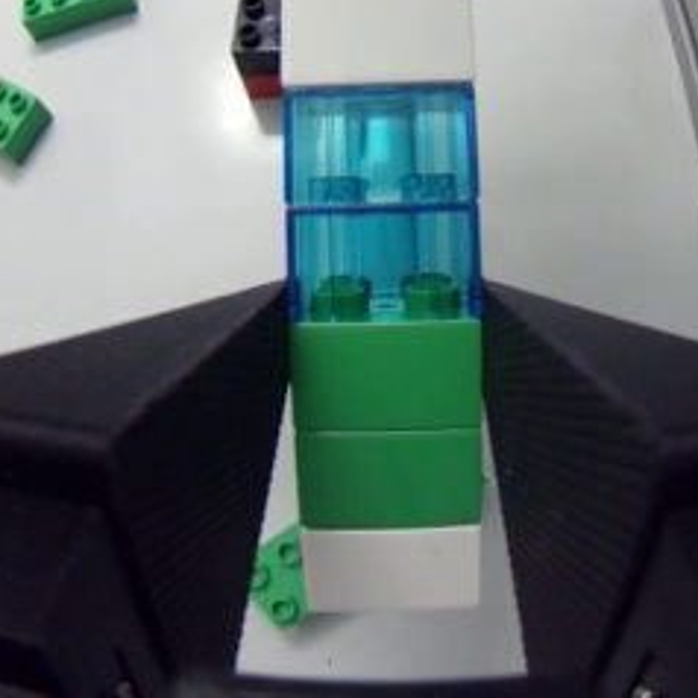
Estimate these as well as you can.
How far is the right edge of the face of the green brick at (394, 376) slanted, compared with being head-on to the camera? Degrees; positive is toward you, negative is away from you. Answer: 1
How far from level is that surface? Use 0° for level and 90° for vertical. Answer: 22°.
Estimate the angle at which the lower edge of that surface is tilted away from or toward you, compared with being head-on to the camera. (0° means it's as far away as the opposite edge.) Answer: 16° away.
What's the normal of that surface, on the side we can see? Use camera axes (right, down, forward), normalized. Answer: (-0.09, 0.24, -0.97)
